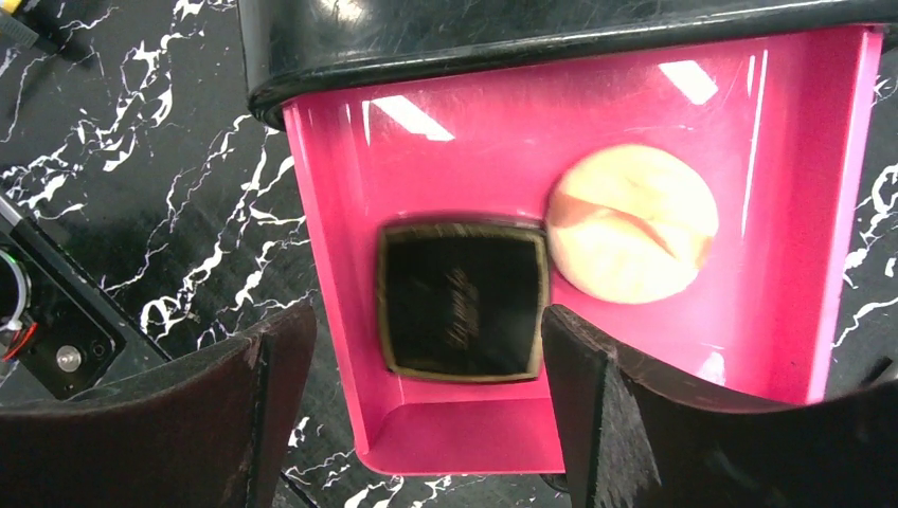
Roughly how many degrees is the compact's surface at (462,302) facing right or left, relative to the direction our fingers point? 7° left.
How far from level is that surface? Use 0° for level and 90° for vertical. 9°.
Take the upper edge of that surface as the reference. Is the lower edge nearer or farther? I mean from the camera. Farther.
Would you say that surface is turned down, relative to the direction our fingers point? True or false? False.
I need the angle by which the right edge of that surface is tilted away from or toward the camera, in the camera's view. 4° toward.
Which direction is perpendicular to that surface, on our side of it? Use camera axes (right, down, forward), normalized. (-0.09, 0.21, -0.97)
